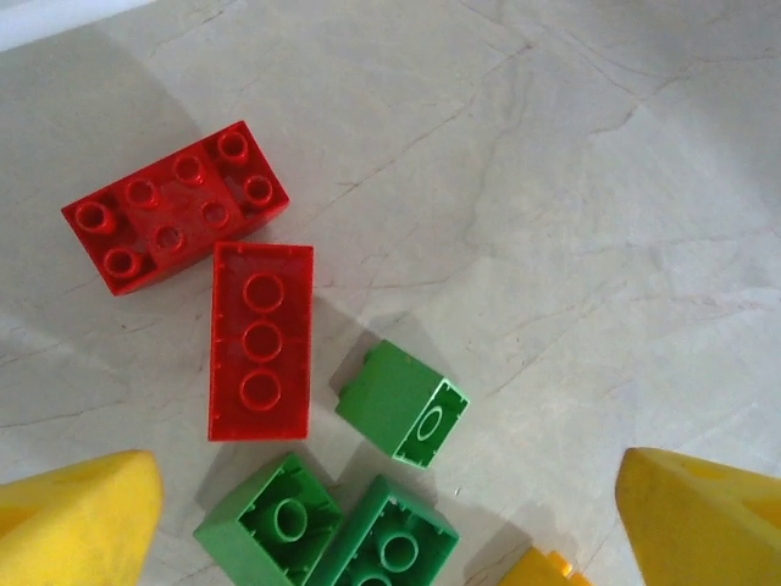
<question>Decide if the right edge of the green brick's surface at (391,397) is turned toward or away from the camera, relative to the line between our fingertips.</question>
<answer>Toward.</answer>
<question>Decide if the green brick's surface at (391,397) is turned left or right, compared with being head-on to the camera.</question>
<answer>Left.</answer>
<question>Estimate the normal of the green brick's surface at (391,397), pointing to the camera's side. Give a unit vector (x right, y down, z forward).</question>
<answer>[-0.43, -0.42, -0.80]</answer>
